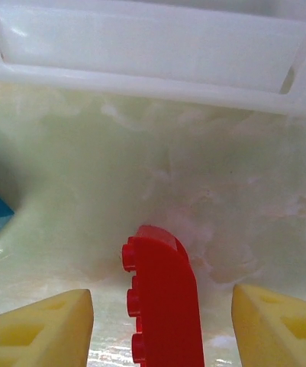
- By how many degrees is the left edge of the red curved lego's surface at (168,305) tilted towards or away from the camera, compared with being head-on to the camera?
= Away by 1 deg.
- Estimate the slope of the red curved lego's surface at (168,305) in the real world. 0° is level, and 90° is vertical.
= 3 deg.
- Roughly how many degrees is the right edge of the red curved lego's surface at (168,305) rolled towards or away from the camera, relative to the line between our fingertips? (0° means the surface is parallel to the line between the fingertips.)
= Towards by 3 deg.
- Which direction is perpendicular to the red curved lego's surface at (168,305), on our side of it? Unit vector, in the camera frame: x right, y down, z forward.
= (-0.07, -0.05, -1.00)
